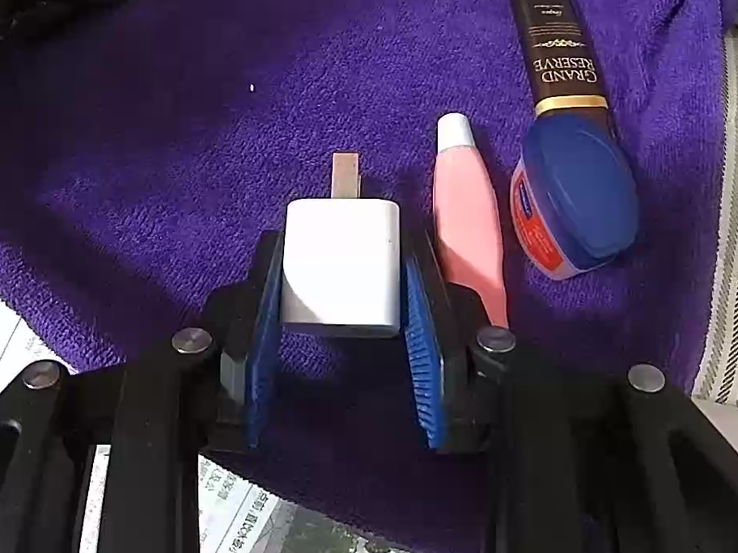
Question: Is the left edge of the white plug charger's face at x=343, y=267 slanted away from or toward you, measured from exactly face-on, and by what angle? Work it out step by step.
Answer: Normal (right, down, forward): x=-0.03, y=-0.15, z=-0.99
Result: Away from me by 4 degrees.

